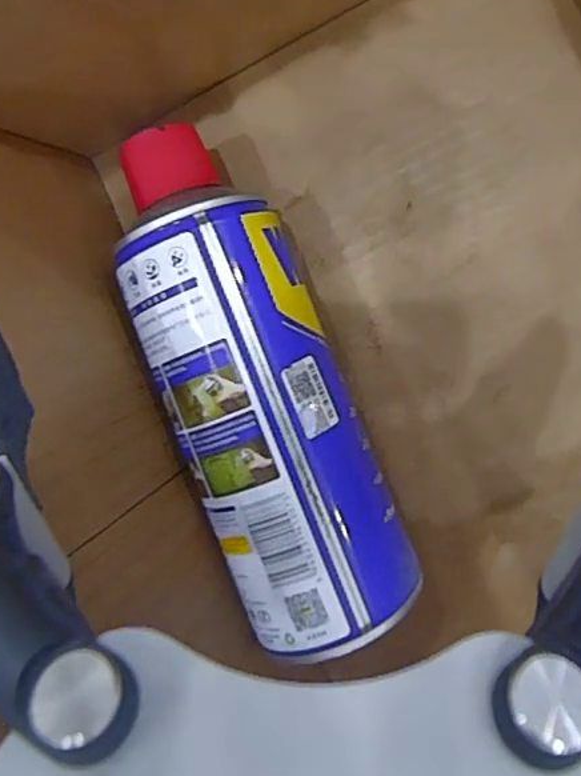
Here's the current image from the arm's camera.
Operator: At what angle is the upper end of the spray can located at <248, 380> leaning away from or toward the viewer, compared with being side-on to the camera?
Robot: 0 deg
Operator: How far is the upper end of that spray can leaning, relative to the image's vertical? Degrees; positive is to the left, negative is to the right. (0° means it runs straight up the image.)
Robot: 20
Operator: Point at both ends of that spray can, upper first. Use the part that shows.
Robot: <158, 126> and <348, 655>
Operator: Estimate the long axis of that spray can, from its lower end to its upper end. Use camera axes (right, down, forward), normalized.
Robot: (-0.35, -0.94, -0.04)
